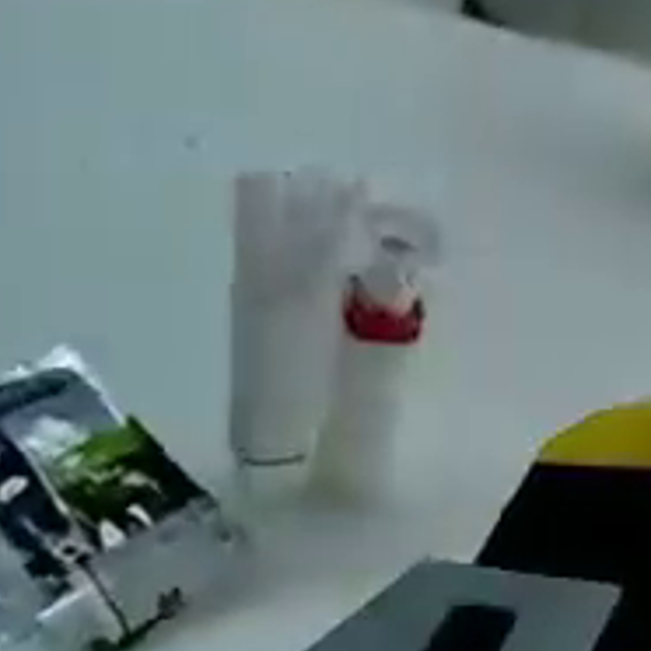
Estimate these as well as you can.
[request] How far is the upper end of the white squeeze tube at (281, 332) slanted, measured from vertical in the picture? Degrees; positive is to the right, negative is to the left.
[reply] 6
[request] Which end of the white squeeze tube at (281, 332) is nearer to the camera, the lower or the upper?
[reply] the upper end
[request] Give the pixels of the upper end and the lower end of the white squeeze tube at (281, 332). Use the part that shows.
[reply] (307, 167) and (272, 499)
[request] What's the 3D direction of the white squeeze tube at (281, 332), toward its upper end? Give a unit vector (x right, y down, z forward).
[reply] [0.16, -0.78, -0.60]
